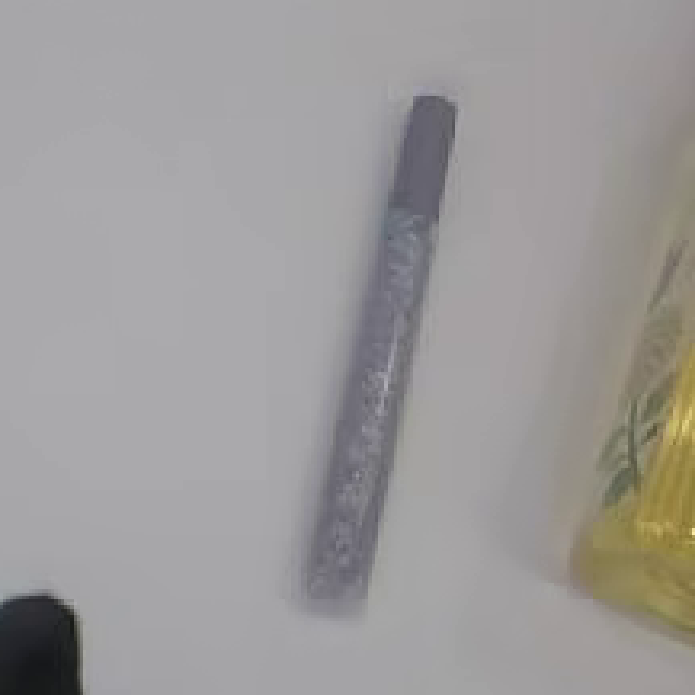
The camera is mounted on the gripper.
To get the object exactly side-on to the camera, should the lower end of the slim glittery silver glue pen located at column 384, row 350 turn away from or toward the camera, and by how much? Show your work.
Ends: lower column 329, row 607; upper column 437, row 97
Axis, upper to lower (right, down, forward): x=-0.20, y=0.91, z=-0.35
Result: Turn it 21 degrees away from the camera
